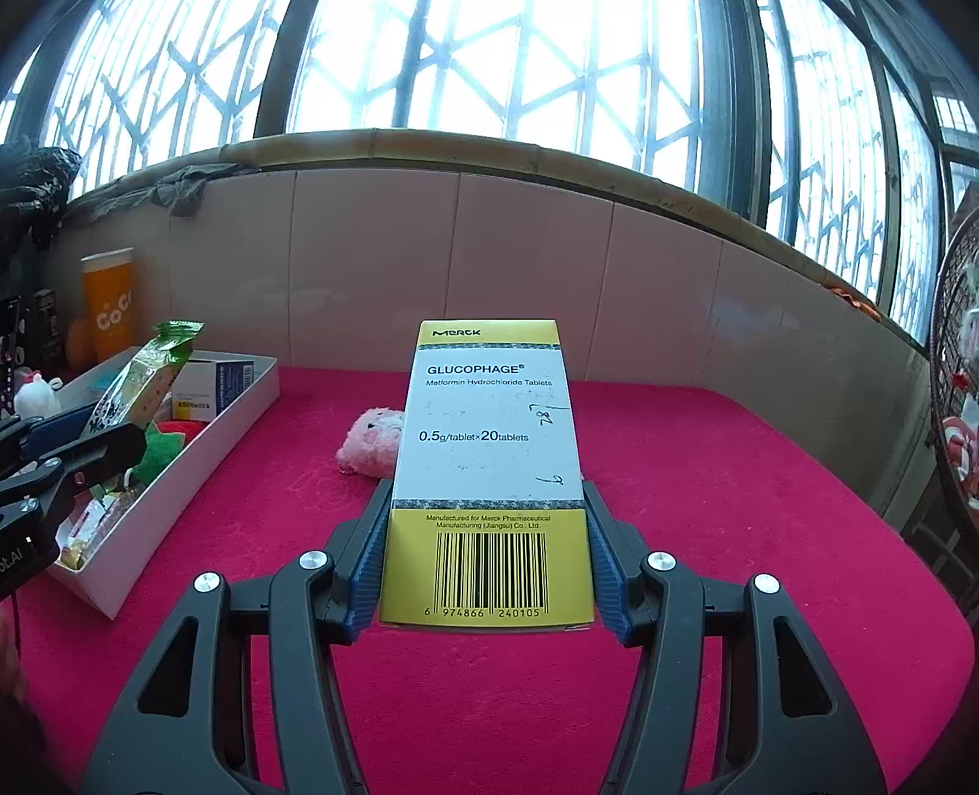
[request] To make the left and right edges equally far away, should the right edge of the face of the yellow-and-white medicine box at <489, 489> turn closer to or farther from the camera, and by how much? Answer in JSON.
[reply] {"turn": "none", "degrees": 0}
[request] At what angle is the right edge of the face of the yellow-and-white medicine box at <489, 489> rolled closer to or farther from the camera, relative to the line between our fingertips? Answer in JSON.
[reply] {"direction": "closer", "degrees": 1}
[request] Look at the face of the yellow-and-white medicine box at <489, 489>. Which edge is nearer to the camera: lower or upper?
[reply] lower
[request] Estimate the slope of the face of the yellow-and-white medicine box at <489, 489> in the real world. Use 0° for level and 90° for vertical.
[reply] 27°
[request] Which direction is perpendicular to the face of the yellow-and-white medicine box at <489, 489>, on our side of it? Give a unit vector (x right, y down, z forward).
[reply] x=0.00, y=-0.63, z=-0.78
